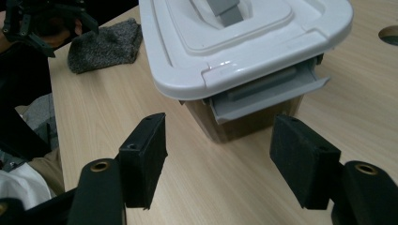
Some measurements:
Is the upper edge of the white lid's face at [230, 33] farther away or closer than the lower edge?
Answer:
farther away
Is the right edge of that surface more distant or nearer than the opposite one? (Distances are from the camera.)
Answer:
nearer
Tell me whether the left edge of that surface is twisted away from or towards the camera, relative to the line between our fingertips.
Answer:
away
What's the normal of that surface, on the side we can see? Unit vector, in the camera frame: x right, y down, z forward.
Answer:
(-0.20, -0.59, -0.79)
